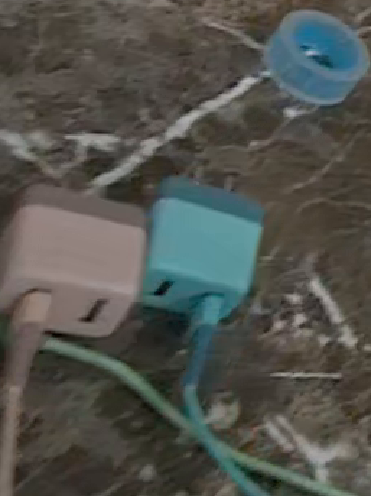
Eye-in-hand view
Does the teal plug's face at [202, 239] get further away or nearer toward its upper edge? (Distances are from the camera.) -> further away
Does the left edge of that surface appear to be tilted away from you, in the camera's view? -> nope
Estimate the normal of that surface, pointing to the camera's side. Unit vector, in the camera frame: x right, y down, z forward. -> [0.39, -0.51, -0.76]
